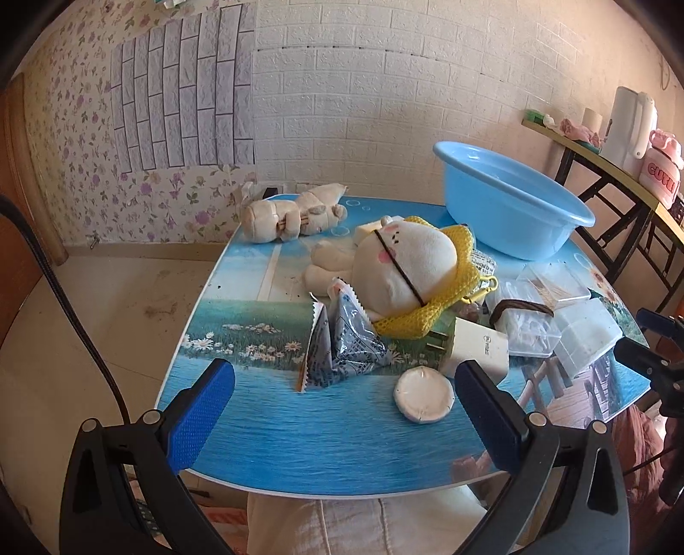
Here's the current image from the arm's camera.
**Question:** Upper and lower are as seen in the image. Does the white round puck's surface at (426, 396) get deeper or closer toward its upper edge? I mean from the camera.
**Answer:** Deeper.

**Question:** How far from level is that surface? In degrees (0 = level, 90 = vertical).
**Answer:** 2 degrees.

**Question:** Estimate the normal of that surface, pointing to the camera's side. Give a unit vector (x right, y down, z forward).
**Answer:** [0.06, -0.74, -0.68]

